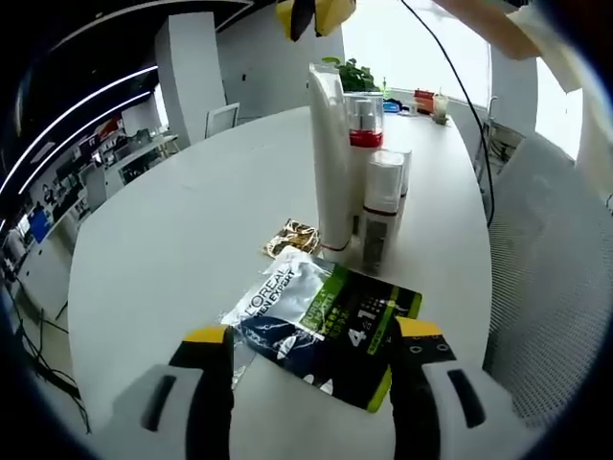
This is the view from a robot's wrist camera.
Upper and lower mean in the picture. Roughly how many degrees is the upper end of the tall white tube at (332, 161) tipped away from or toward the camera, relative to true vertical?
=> 6° away
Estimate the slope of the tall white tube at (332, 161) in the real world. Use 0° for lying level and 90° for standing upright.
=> 84°
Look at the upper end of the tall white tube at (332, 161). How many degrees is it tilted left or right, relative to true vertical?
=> 1° right
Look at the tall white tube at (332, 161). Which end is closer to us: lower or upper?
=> upper
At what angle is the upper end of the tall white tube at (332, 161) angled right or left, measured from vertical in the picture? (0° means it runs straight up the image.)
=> 3° left
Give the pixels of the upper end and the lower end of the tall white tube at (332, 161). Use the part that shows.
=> (326, 63) and (335, 262)
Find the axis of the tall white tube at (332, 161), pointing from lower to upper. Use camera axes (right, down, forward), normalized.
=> (-0.09, -0.82, -0.57)
